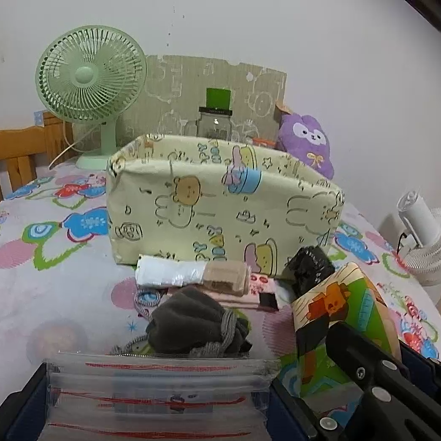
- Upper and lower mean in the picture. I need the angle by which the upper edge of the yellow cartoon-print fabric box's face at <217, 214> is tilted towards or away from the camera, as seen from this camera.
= 27 degrees towards.
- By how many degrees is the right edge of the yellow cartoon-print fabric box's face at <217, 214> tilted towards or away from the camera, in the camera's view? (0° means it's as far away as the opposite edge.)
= 6 degrees away.
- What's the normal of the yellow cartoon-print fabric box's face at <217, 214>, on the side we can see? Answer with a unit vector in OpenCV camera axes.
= [0.11, 0.47, -0.88]
